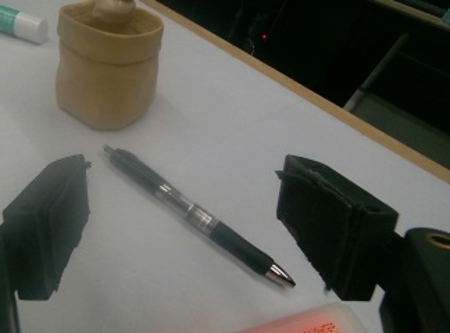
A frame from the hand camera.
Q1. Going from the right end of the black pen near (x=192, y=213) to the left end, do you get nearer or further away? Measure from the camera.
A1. further away

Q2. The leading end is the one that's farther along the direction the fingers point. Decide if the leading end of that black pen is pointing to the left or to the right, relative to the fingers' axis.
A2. left

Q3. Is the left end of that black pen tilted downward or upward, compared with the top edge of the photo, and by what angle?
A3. 37 degrees up

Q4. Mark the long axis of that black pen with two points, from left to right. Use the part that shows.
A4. (x=104, y=147) and (x=293, y=287)

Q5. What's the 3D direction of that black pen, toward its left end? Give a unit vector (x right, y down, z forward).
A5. [-0.82, -0.54, 0.18]

